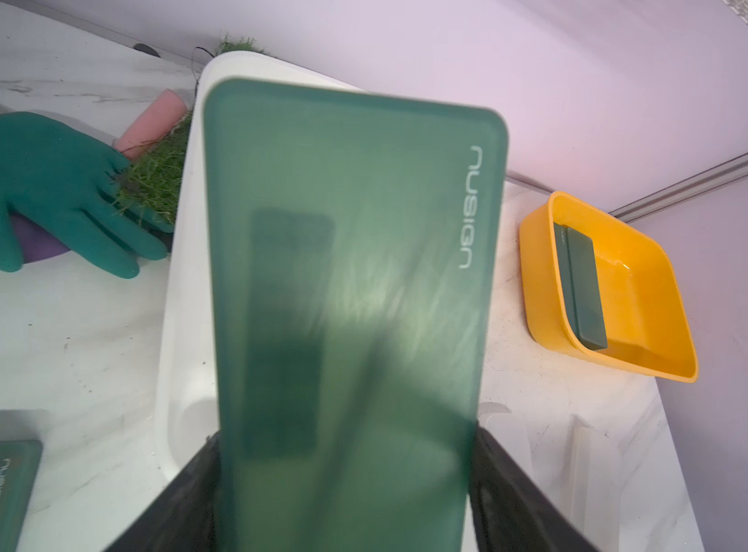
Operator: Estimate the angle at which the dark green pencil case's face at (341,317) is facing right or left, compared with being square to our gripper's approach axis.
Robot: 9 degrees right
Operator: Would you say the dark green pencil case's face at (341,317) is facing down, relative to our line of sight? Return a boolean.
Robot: true
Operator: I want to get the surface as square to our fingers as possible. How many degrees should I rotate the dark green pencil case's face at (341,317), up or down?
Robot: turn it 19 degrees down
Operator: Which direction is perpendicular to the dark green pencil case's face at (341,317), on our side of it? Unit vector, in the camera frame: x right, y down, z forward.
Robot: [0.21, 0.15, -0.97]
